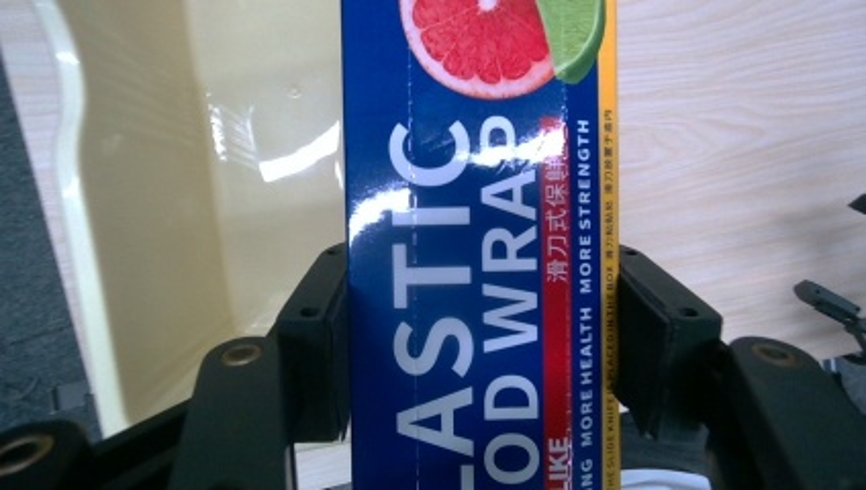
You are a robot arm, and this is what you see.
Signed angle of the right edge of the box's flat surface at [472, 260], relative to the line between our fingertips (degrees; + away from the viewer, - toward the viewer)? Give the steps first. Normal (right, down, forward): [0.01, 0.03, -1.00]
Line between the fingertips: [1.00, 0.00, 0.00]
Result: 1
